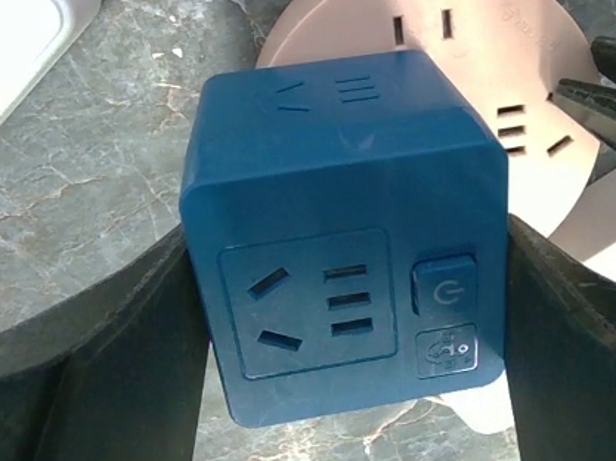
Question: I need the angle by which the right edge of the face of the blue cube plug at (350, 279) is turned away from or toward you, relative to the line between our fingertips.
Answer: 9° away

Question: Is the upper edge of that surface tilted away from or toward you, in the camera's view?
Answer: toward

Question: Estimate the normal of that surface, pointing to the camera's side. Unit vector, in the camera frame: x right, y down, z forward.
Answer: (0.07, 0.50, -0.86)

